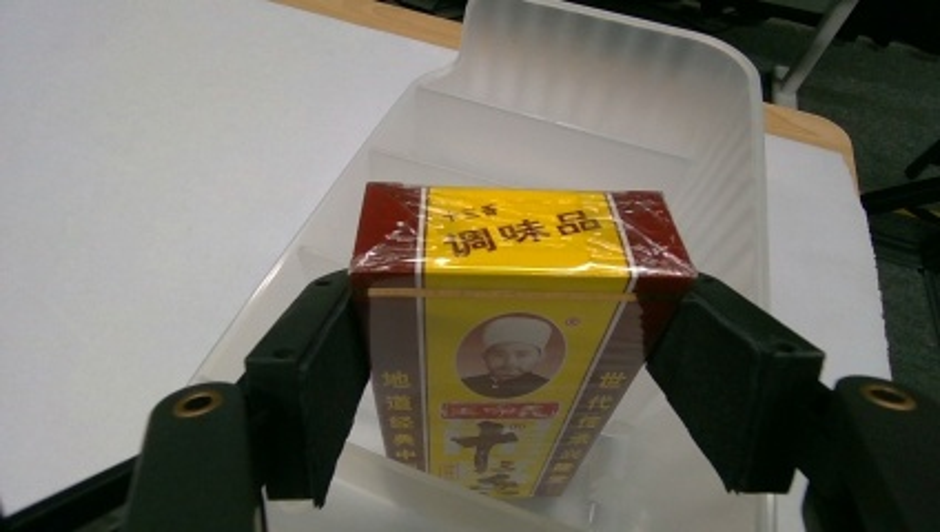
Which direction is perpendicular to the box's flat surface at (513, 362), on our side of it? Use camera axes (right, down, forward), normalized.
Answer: x=0.01, y=0.67, z=-0.74
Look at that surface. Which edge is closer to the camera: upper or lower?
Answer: Upper
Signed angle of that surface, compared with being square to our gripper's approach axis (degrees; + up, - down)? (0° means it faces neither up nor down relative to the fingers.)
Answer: -24
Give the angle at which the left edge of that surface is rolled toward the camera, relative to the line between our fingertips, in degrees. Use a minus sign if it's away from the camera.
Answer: 0
